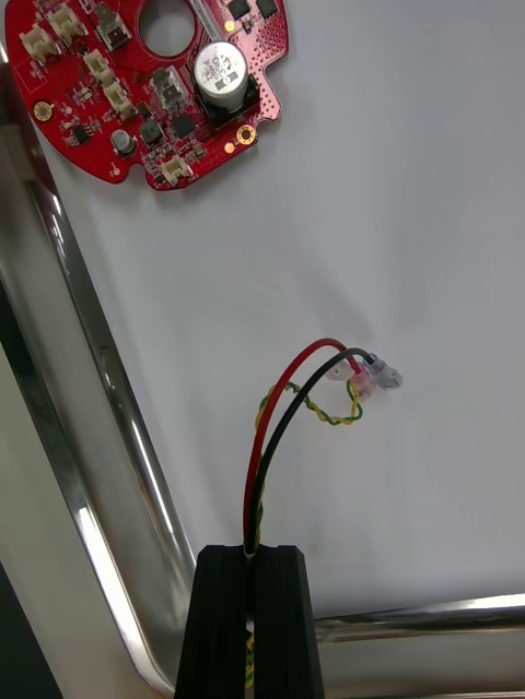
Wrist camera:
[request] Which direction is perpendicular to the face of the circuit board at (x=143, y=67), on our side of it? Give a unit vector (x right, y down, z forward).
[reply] x=-0.01, y=0.17, z=-0.98
